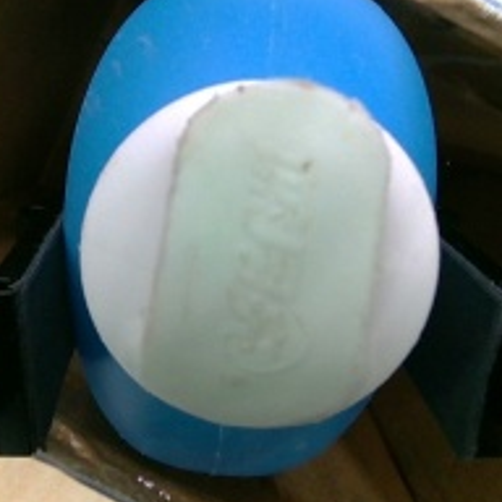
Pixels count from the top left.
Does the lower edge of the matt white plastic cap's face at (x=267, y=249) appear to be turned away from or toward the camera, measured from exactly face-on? away from the camera
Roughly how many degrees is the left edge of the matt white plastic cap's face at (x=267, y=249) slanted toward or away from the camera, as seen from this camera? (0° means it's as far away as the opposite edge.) 7 degrees toward the camera
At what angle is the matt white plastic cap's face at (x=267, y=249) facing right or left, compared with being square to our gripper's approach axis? 2 degrees left
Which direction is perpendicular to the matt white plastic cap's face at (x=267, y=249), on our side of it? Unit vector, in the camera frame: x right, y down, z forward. x=0.08, y=0.29, z=-0.95
